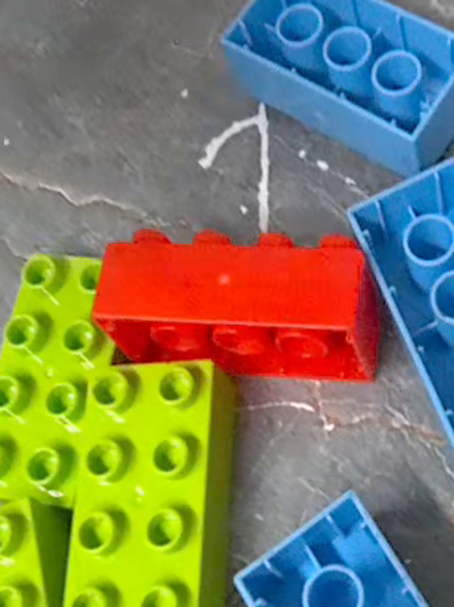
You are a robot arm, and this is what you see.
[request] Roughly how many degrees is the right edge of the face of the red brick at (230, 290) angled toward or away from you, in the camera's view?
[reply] Toward by 20°.
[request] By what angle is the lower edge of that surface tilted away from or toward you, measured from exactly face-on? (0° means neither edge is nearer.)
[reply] Toward by 28°.
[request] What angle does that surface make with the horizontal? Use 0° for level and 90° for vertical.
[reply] 0°.
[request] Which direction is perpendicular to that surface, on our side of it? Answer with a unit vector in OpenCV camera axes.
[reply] (-0.31, -0.43, -0.85)
